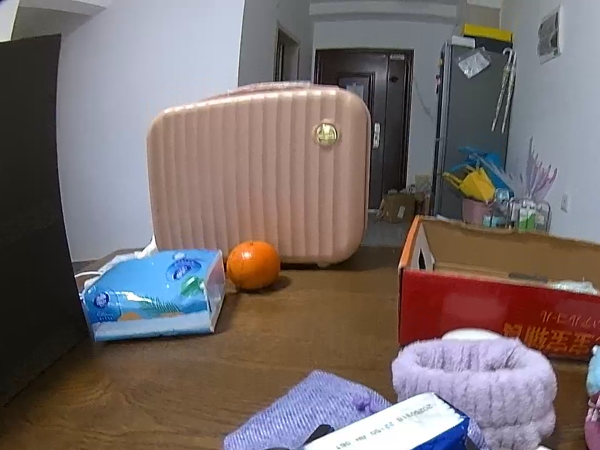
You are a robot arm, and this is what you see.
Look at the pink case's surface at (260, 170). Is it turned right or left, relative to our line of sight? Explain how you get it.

Normal (right, down, forward): (-0.20, 0.22, -0.96)
Result: Left

